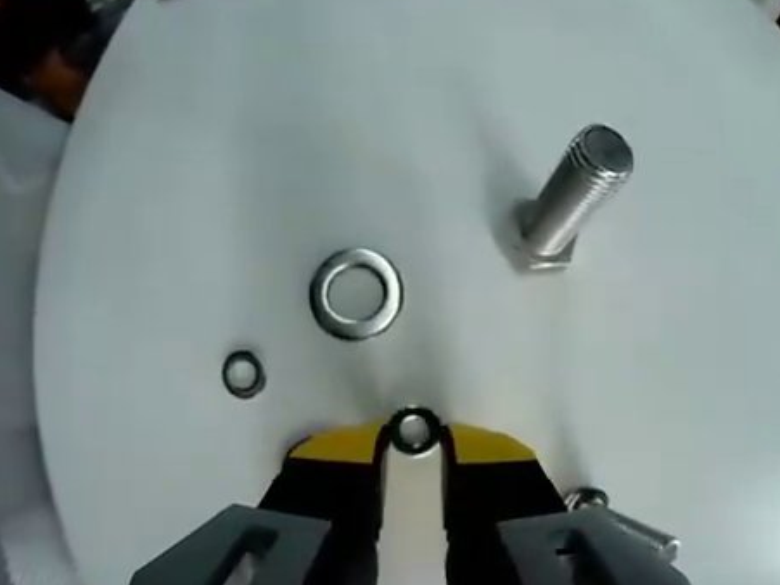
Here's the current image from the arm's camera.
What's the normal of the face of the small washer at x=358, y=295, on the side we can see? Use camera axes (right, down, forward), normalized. (-0.03, -0.28, -0.96)
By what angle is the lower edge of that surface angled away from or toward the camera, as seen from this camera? 16 degrees toward
